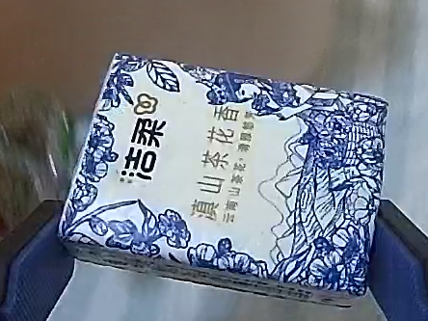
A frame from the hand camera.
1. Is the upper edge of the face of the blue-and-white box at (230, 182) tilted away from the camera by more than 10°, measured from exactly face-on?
Yes.
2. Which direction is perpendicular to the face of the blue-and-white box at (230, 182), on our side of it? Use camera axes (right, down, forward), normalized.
(-0.02, -0.37, -0.93)
